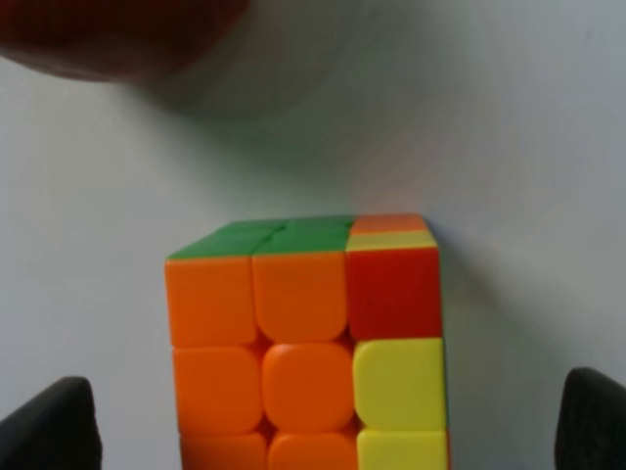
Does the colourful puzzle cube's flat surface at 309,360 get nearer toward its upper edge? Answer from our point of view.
Yes
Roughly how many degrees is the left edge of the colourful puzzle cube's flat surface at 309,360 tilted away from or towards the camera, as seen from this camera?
6° away
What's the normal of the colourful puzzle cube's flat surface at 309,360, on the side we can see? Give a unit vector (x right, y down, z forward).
(-0.10, 0.11, -0.99)
